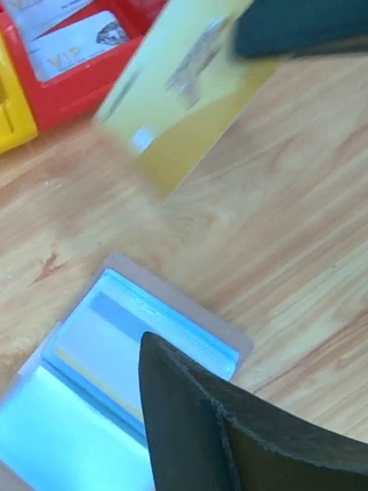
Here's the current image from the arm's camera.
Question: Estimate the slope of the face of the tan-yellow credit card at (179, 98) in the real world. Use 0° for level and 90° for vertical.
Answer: 46°

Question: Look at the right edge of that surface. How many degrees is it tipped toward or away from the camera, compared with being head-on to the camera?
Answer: 24° toward the camera

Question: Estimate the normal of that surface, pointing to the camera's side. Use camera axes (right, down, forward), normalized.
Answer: [-0.39, 0.17, -0.90]

